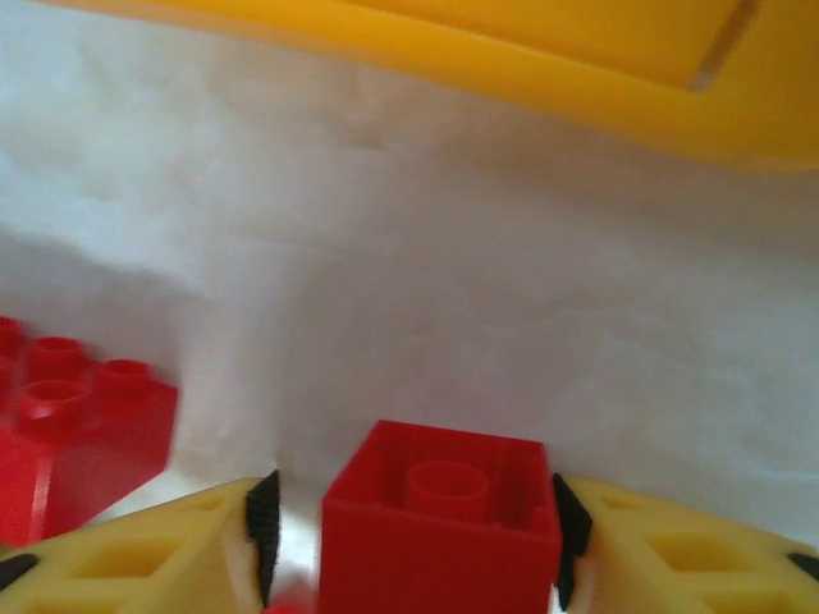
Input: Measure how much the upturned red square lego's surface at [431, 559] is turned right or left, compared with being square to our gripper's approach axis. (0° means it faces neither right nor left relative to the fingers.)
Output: Left by 11°.
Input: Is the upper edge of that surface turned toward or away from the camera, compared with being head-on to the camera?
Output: Toward the camera.
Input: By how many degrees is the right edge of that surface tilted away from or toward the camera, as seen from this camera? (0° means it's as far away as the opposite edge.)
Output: Toward the camera by 9°.
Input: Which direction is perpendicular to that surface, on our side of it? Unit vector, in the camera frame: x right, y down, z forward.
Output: [-0.17, 0.12, -0.98]
